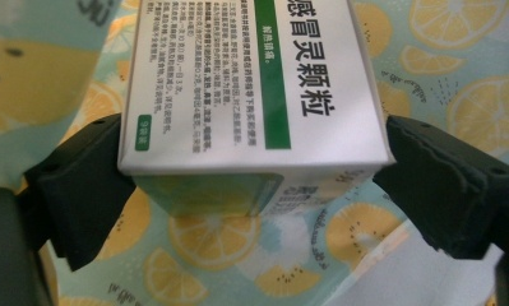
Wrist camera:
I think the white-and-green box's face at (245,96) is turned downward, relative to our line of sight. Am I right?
No
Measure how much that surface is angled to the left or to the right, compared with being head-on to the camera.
3° to the right
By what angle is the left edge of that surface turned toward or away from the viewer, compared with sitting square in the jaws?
2° toward the viewer
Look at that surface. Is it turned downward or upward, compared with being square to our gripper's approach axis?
Upward
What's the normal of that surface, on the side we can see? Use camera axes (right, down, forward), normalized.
(0.08, -0.32, -0.94)
